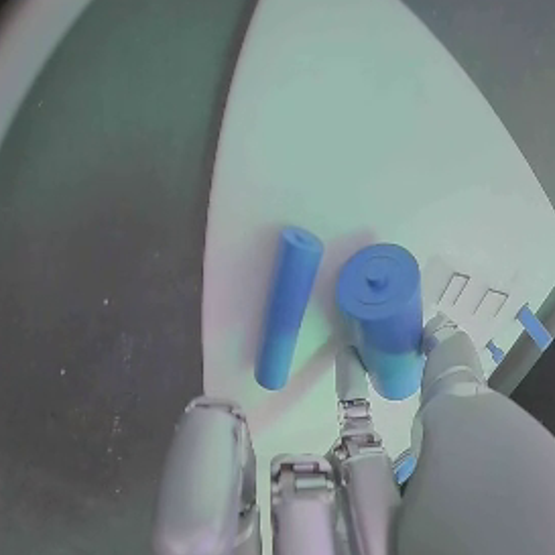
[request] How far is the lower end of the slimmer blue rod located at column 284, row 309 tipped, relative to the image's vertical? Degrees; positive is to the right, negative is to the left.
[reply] -12
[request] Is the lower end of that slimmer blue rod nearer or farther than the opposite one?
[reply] Farther
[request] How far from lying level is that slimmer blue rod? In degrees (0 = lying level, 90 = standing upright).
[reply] 0°
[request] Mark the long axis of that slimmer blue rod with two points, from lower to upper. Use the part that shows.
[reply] column 269, row 389 and column 304, row 230
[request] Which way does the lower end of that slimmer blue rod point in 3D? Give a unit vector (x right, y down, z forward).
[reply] (-0.22, 0.87, 0.44)
